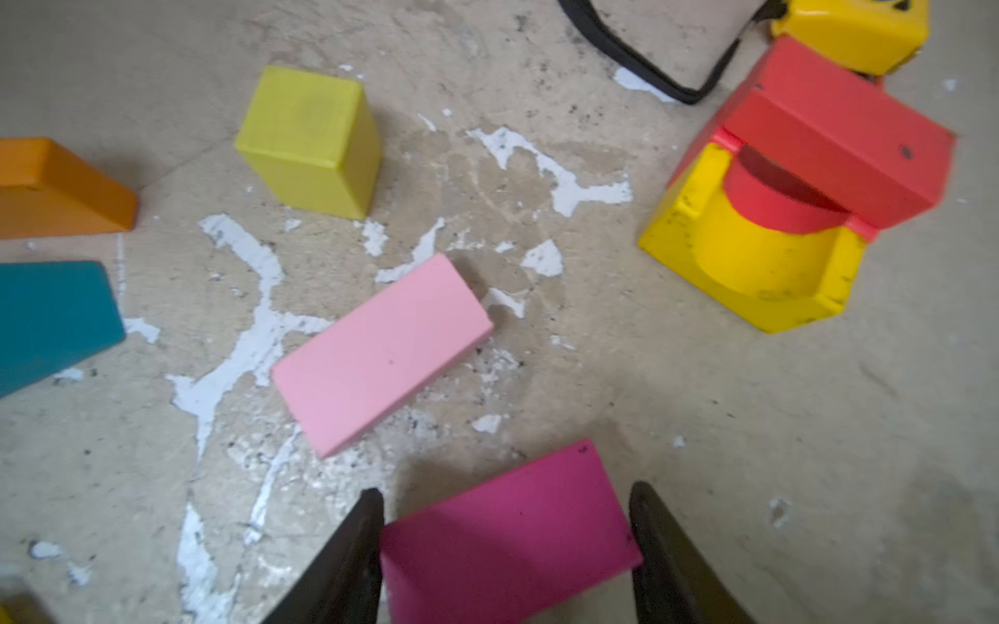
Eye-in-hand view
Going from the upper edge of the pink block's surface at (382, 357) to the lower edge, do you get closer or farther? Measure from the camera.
closer
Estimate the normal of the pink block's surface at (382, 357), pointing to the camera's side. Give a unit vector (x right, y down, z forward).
x=0.06, y=-0.28, z=-0.96
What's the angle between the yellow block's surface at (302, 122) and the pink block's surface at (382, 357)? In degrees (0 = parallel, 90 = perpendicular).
2°
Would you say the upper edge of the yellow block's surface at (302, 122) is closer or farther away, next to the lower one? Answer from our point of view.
farther away
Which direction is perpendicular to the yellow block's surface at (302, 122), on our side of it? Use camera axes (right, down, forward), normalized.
x=0.09, y=-0.25, z=-0.97
